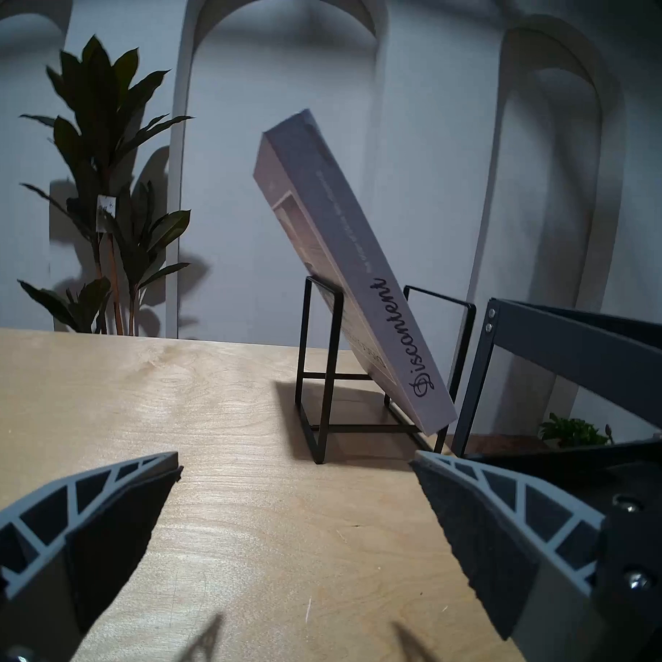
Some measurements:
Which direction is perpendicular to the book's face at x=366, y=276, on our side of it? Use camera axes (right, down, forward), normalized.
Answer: (0.20, 0.26, -0.94)
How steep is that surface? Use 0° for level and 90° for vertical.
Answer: 90 degrees.
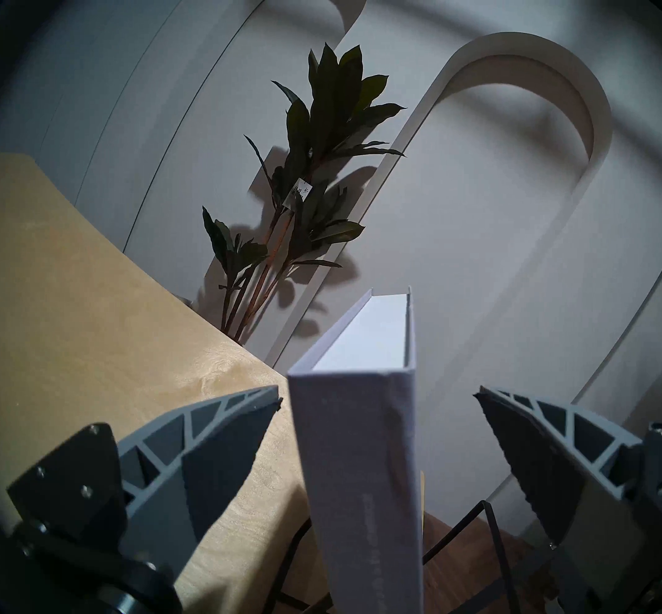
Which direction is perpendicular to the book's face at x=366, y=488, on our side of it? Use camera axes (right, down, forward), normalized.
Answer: (-0.28, 0.18, -0.94)
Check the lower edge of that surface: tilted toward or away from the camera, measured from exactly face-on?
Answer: Away.
